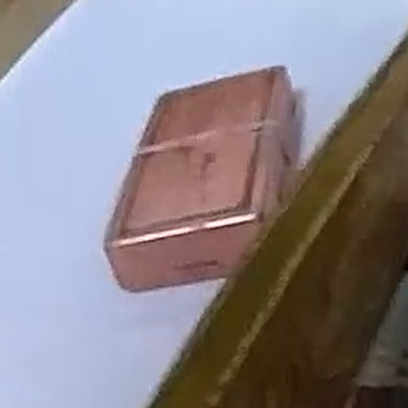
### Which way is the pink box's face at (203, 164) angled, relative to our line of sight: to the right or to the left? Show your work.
Normal (right, down, forward): x=-0.31, y=-0.77, z=-0.55
Result: Left

